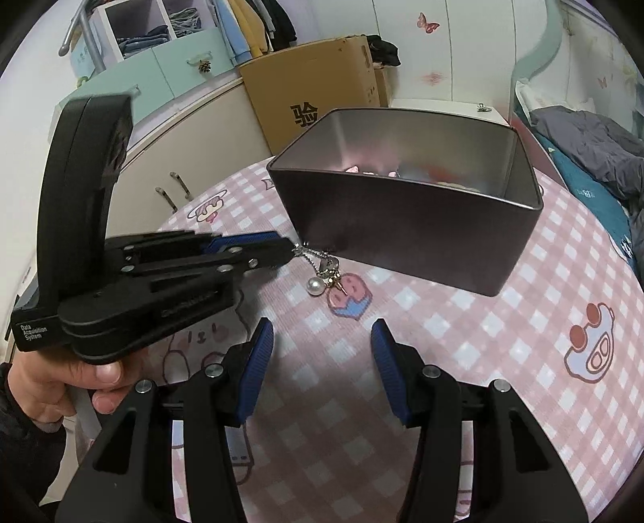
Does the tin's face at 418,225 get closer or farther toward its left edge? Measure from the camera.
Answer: Farther
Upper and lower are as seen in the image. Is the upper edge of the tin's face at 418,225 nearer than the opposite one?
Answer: Yes
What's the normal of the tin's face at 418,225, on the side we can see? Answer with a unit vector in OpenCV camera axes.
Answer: (-0.45, 0.76, -0.46)
